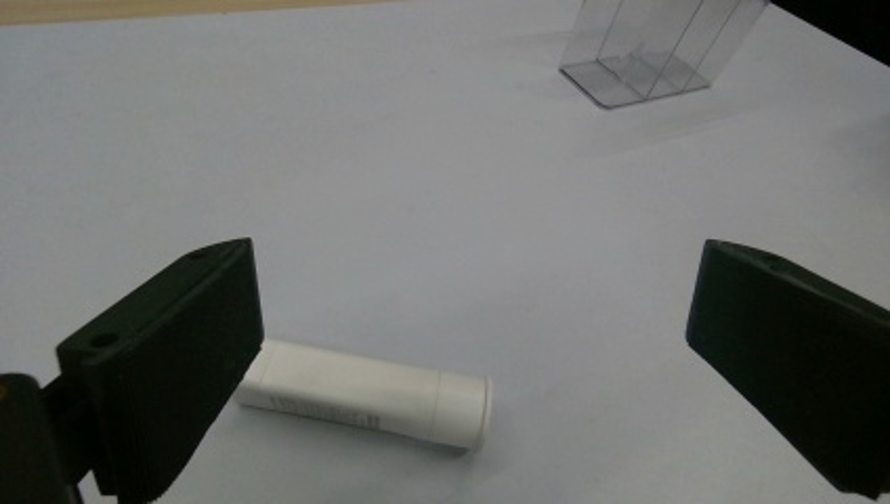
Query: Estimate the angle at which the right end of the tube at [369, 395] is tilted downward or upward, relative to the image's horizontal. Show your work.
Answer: Ends: right [489, 417]; left [243, 371]
Result: Down by 10 deg.
